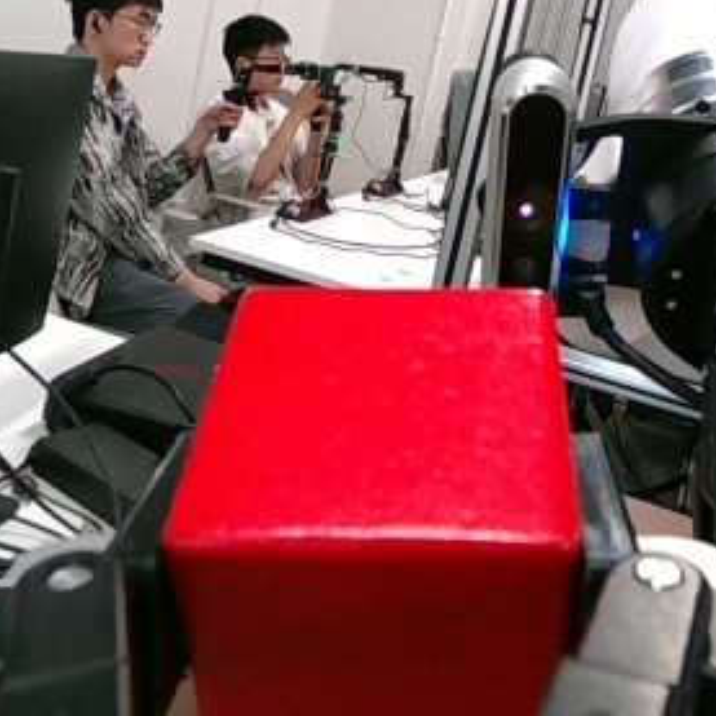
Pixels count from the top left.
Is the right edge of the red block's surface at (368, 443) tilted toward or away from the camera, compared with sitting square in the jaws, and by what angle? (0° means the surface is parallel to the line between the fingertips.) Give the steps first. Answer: Normal (right, down, forward): [0.01, -0.73, -0.68]
Line between the fingertips: [1.00, -0.01, -0.10]
Result: 5 deg away
